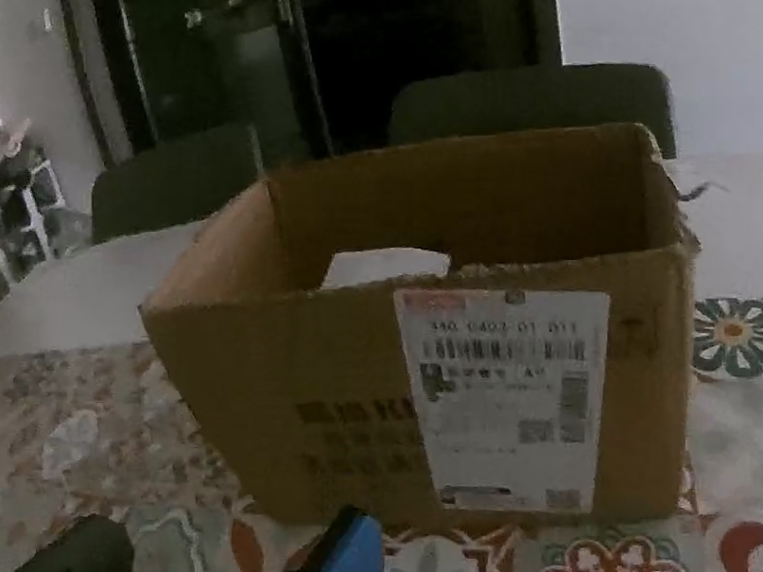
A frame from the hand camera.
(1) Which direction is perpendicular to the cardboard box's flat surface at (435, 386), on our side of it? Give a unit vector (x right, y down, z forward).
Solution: x=-0.26, y=0.55, z=-0.79
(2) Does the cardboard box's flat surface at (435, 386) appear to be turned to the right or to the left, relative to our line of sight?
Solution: Left.
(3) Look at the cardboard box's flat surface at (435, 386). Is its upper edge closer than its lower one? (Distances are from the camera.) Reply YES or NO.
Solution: YES
